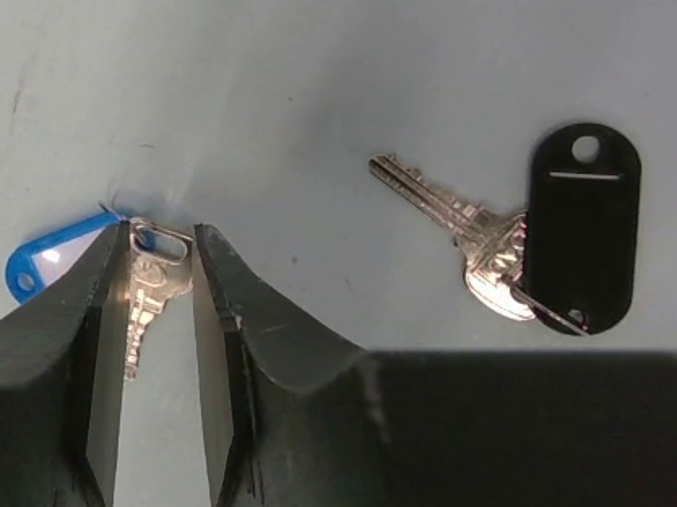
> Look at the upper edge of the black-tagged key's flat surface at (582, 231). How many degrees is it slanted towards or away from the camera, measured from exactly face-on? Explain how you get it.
Normal (right, down, forward): x=-0.09, y=0.12, z=-0.99
Result: towards the camera by 5°
